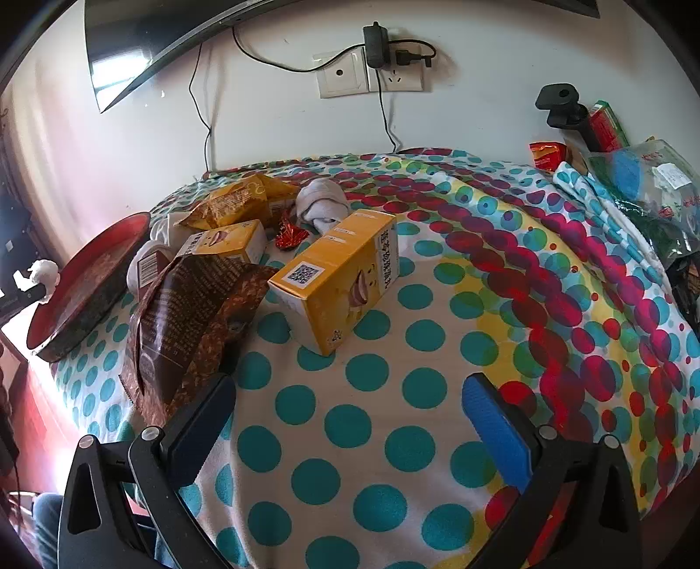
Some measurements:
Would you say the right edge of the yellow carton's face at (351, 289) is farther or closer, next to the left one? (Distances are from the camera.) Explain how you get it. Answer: Normal (right, down, forward): (0.77, 0.31, -0.55)
Result: farther
